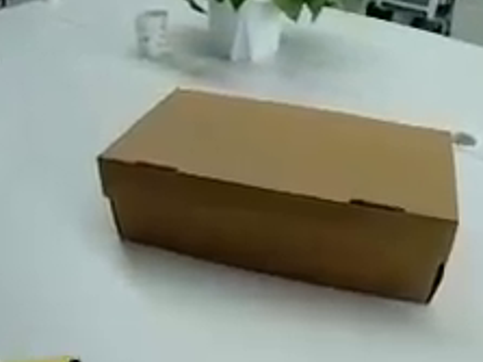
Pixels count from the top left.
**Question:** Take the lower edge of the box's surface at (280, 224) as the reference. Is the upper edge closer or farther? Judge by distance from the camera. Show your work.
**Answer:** Normal (right, down, forward): [-0.34, 0.54, -0.77]
Result: Closer

